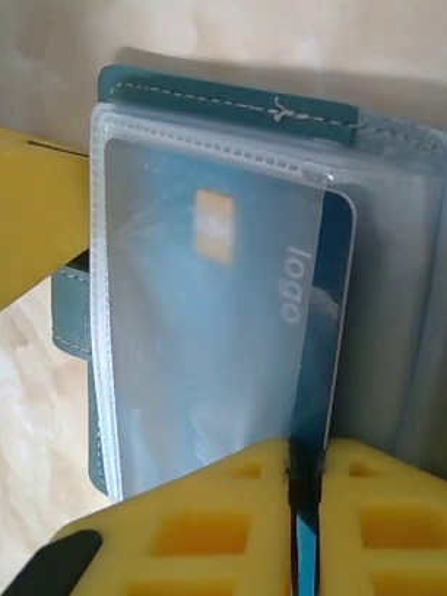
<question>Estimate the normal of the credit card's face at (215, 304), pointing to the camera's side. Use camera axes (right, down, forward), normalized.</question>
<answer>(-0.62, 0.27, -0.74)</answer>
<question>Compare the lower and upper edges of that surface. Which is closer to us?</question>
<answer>the upper edge</answer>
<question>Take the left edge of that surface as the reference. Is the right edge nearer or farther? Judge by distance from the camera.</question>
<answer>nearer</answer>
